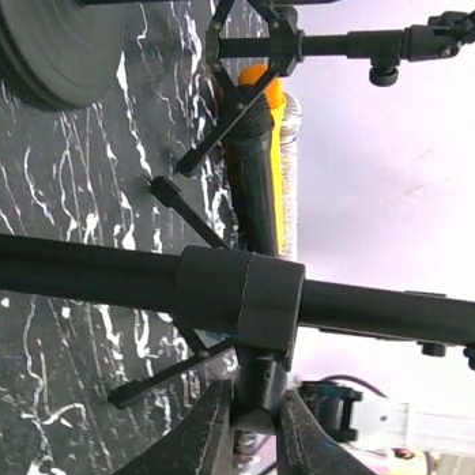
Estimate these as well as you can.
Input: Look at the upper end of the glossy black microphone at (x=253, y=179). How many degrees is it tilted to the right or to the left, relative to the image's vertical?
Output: 4 deg left
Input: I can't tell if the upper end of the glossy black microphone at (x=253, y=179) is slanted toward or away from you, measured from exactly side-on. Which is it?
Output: toward
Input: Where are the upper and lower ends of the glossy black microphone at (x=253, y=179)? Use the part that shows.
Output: (x=247, y=95) and (x=259, y=257)
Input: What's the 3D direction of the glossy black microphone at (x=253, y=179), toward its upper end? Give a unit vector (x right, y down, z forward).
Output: x=-0.08, y=-0.66, z=-0.75
